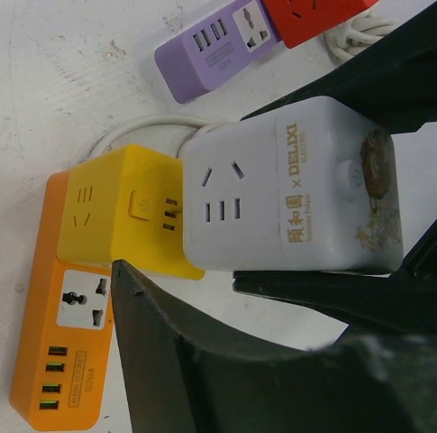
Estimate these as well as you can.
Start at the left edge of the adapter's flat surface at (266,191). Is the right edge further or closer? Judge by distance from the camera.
Closer.
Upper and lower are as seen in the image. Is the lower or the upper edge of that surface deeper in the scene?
Upper.
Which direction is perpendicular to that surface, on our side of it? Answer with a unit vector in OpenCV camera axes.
x=-0.59, y=-0.12, z=-0.80
